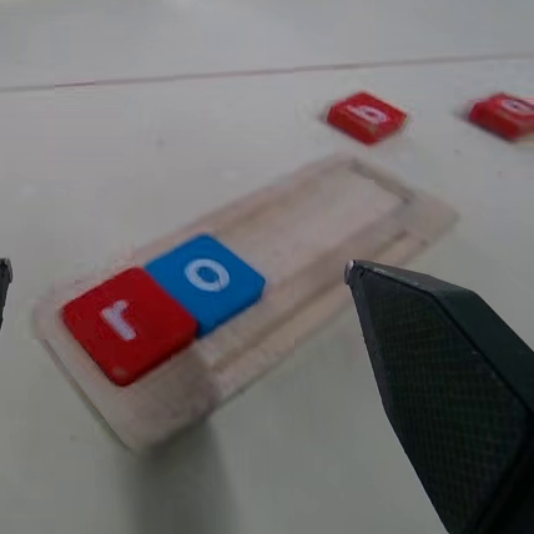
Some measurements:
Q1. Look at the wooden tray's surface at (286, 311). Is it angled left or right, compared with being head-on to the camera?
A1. Right.

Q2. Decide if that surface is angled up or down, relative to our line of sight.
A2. Up.

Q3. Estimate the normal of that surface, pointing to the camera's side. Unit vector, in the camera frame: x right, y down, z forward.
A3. x=0.26, y=-0.71, z=-0.66

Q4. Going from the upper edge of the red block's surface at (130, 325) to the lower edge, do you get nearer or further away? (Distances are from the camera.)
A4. Nearer.

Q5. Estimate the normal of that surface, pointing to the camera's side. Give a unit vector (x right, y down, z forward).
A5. x=0.26, y=-0.64, z=-0.72

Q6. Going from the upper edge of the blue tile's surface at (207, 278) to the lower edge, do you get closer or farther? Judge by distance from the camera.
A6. Closer.

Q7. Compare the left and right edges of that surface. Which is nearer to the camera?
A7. Left.

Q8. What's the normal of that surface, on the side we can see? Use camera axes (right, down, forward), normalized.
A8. x=0.30, y=-0.63, z=-0.72

